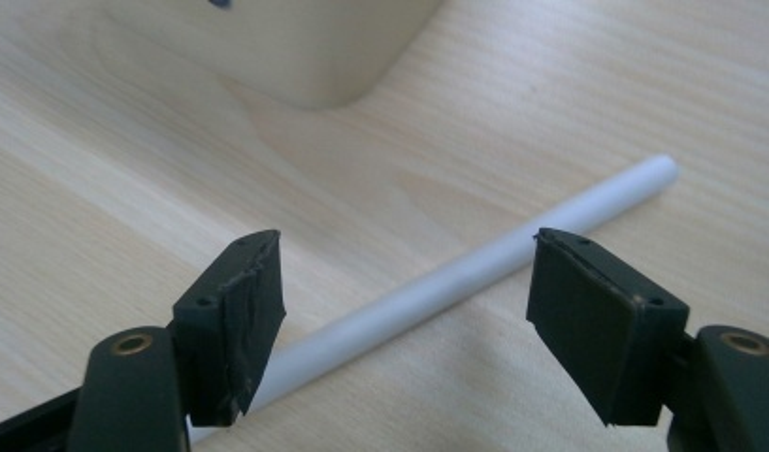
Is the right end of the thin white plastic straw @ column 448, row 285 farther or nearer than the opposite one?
farther
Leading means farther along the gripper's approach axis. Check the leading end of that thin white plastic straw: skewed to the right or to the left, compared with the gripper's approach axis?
to the right
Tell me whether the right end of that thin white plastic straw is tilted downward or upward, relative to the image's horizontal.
upward
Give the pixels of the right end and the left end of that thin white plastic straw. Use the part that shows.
column 674, row 160 and column 245, row 395
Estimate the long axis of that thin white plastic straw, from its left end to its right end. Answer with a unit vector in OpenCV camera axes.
(0.87, -0.43, 0.24)
